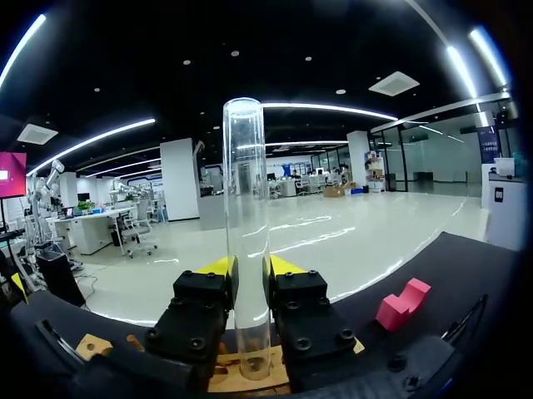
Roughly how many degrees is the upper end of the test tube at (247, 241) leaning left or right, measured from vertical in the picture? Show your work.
Ends: upper (243, 98); lower (256, 379)
Result: Left by 3°.
